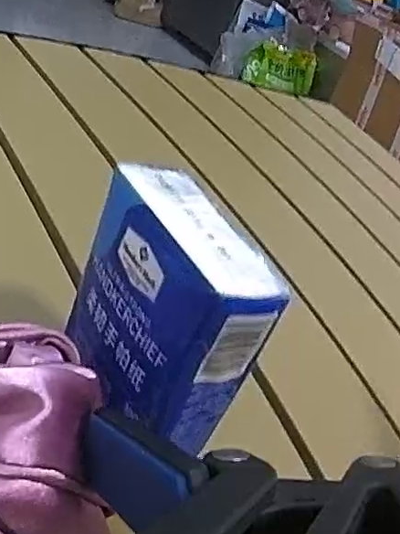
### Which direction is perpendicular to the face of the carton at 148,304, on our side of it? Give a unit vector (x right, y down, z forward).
x=-0.74, y=0.03, z=-0.68

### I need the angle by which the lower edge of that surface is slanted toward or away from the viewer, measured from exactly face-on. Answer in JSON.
{"direction": "away", "degrees": 5}

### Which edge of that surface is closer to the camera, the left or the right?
Right

